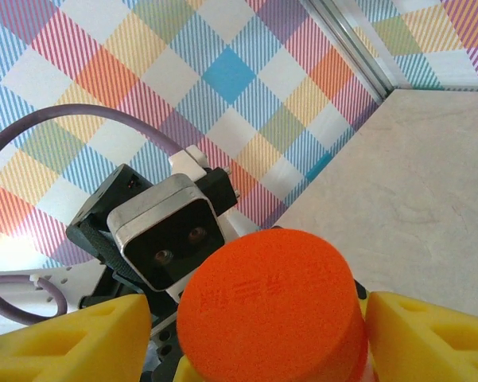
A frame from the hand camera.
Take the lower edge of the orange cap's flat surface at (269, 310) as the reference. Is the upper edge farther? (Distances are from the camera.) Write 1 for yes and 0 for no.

1

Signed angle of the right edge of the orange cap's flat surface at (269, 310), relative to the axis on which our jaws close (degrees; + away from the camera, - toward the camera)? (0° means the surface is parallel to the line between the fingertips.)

-12

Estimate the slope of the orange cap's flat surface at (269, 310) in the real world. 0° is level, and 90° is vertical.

32 degrees

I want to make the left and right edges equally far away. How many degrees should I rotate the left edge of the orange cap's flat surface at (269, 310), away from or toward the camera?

Turn it toward the camera by 12 degrees

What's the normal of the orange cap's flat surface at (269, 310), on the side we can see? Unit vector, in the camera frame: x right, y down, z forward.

[-0.24, -0.76, -0.60]

